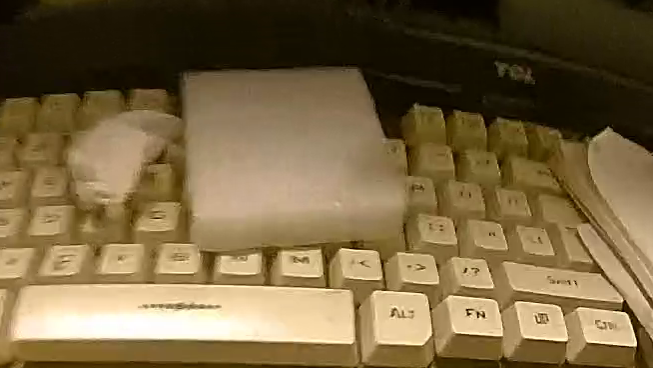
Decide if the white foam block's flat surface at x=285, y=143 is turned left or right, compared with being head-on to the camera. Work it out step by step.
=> Normal (right, down, forward): (0.16, -0.65, -0.74)
Result: right
